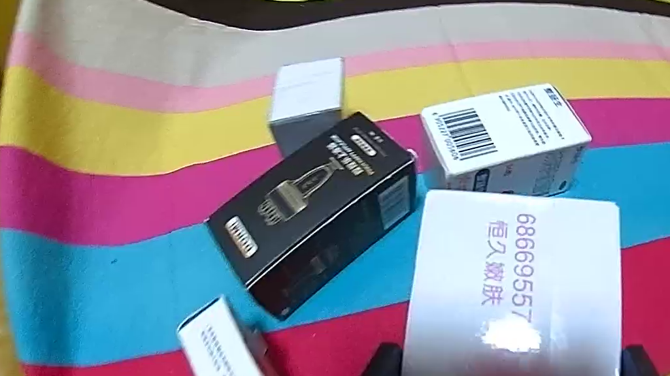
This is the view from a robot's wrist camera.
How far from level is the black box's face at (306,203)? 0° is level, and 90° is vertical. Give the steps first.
Normal (right, down, forward): (-0.18, -0.57, -0.80)
Up: (-0.19, -0.59, -0.79)
Result: 1 degree
